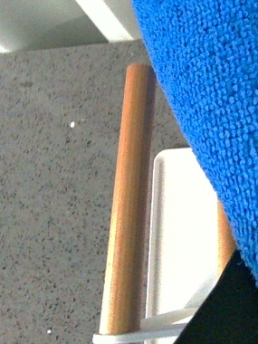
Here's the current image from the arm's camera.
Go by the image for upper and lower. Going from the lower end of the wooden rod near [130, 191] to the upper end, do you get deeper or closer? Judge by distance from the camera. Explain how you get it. Ends: upper [142, 64]; lower [119, 333]
Axis, lower to upper (right, down, forward): (0.07, -0.94, 0.33)
Result: deeper
